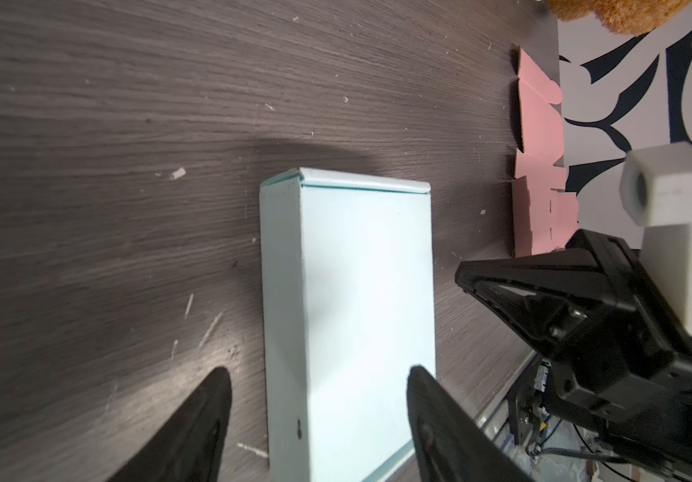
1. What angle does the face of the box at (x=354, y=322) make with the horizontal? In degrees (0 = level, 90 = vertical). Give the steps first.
Normal (right, down, forward): [0.67, 0.02, -0.74]
Up: [0.68, 0.02, -0.74]
Result: 1 degree
